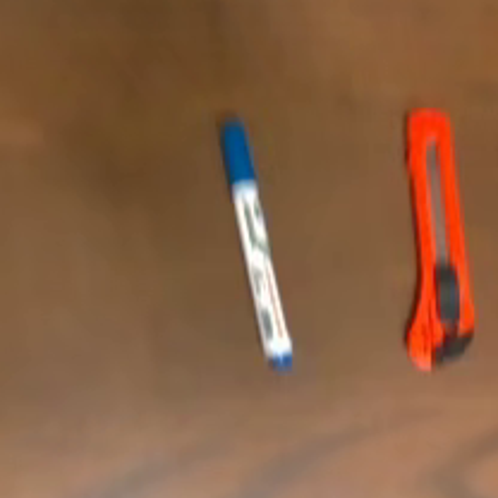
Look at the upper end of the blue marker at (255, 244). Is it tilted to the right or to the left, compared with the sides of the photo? to the left
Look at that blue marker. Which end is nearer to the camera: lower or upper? the lower end
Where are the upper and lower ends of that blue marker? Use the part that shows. (230, 119) and (280, 370)
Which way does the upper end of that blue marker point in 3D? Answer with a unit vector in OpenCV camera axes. x=-0.19, y=-0.97, z=0.15
